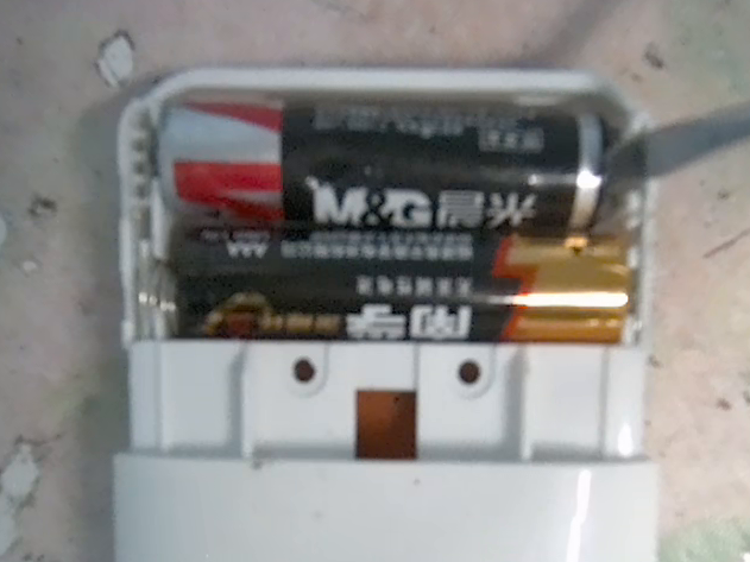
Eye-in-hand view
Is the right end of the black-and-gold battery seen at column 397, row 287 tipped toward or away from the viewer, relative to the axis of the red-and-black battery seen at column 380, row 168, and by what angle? 1° away from the viewer.
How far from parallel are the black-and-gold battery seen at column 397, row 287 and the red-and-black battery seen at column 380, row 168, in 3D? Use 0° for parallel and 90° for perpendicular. 2°.
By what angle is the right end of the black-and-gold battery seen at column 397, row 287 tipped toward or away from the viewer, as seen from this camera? 3° away from the viewer.
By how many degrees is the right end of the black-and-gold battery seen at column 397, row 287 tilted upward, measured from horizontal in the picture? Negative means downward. -2
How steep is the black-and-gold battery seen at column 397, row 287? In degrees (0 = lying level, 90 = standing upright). 1°.
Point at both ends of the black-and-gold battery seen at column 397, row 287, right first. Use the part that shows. column 633, row 295 and column 163, row 281
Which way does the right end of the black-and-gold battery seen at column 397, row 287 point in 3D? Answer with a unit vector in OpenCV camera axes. x=1.00, y=0.03, z=0.02
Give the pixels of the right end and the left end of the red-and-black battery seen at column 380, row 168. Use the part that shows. column 602, row 183 and column 157, row 154
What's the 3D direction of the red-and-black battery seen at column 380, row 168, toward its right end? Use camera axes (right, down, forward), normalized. x=1.00, y=0.06, z=0.01
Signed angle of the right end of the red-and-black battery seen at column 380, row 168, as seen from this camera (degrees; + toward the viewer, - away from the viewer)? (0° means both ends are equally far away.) 0
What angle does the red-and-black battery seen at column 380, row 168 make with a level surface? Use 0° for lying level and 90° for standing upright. 0°.
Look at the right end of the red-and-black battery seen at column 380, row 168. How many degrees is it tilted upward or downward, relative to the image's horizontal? 4° downward.
